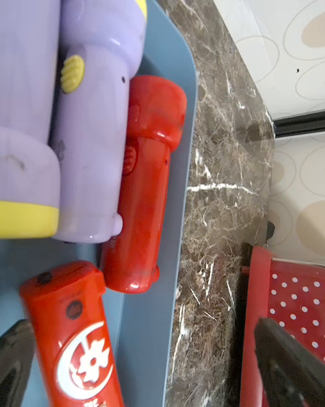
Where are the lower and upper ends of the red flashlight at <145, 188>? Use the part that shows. <126, 292> and <165, 78>
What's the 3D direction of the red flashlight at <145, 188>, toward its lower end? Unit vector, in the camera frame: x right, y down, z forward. (-0.19, 0.98, -0.03)
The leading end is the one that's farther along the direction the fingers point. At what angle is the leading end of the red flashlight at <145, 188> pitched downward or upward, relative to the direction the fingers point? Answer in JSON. {"direction": "up", "degrees": 62}
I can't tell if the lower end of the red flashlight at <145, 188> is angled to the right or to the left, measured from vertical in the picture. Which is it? left
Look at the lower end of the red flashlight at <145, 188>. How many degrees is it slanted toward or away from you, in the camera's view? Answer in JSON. {"direction": "toward", "degrees": 5}
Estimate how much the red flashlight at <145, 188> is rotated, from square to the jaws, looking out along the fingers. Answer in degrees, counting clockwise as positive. 13
